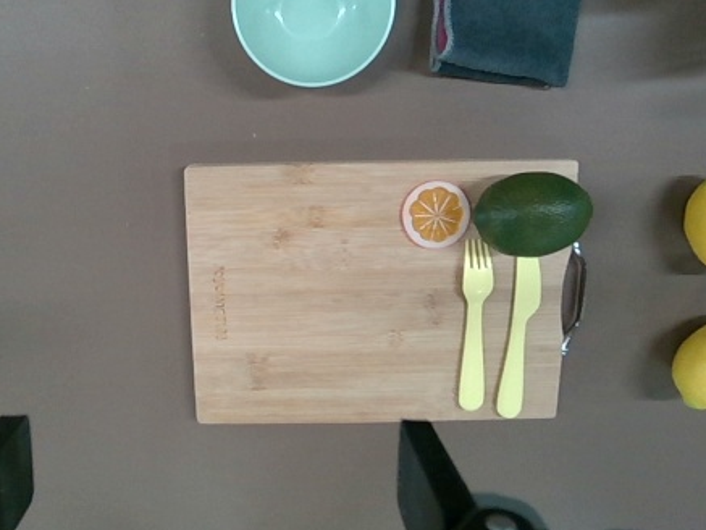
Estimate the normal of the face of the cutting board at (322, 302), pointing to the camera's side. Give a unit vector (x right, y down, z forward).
(0.12, 0.30, -0.95)

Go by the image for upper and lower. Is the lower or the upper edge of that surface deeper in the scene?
the lower edge

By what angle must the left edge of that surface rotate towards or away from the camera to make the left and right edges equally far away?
turn it away from the camera by 5 degrees

